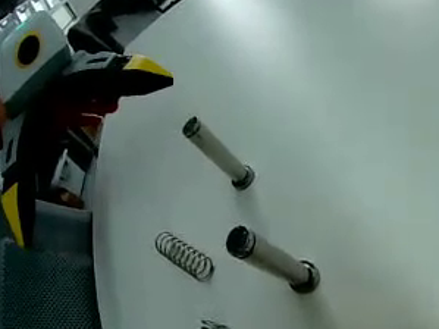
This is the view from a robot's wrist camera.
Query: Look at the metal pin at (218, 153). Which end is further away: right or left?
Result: right
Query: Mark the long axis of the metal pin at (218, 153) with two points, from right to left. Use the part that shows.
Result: (251, 183) and (186, 122)
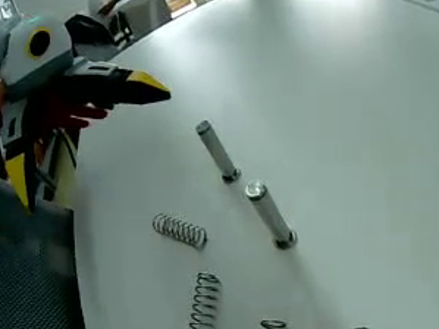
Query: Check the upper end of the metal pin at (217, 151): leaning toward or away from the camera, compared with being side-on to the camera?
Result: toward
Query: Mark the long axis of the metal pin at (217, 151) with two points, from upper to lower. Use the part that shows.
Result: (201, 122) and (234, 180)
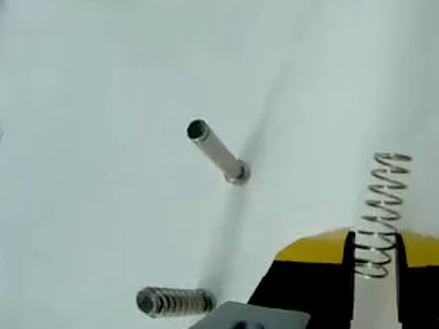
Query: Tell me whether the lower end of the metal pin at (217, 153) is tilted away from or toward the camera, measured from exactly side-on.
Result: away
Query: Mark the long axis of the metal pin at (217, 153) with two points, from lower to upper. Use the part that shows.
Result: (245, 181) and (190, 123)
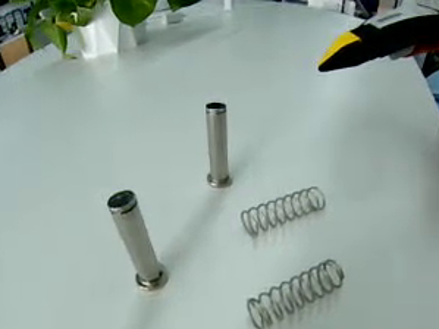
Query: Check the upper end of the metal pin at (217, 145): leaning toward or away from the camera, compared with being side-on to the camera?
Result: toward
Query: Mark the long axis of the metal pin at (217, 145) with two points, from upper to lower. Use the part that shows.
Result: (214, 103) and (220, 187)
